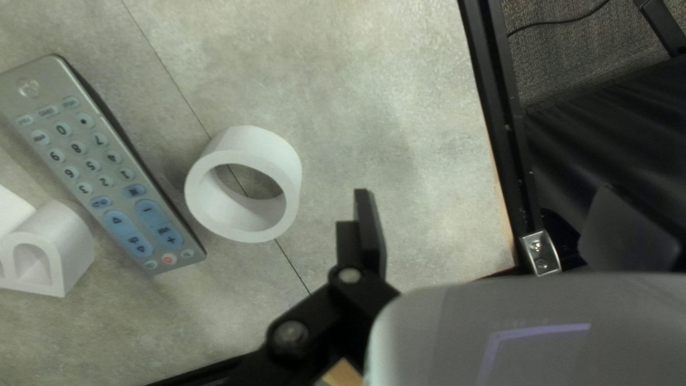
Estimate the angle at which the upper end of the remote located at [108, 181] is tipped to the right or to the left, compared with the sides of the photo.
39 degrees left
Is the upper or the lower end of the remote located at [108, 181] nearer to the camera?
upper
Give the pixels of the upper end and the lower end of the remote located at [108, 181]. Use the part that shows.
[17, 67] and [183, 274]
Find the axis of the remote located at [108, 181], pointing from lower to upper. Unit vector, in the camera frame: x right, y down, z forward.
[-0.31, -0.79, -0.54]
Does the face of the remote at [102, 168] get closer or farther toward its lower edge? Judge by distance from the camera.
farther
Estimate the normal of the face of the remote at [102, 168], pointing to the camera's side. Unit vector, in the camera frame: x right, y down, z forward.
[0.09, 0.54, -0.84]
